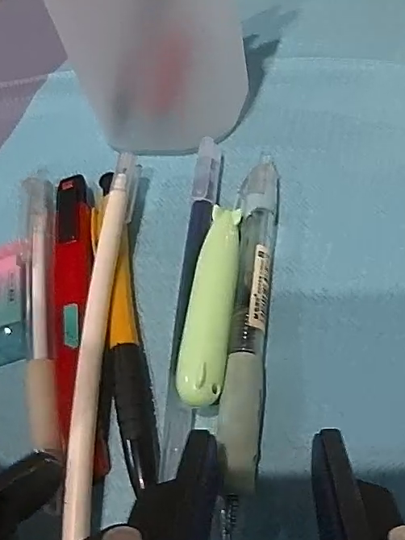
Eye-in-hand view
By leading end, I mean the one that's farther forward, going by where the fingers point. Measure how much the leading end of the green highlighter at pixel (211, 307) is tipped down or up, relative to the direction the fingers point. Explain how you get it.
Ends: upper (229, 208); lower (194, 407)
Axis, lower to upper (right, down, forward): (0.16, -0.83, 0.53)
Fingers: (0.13, -0.17, 0.98)
Result: Up by 47°.
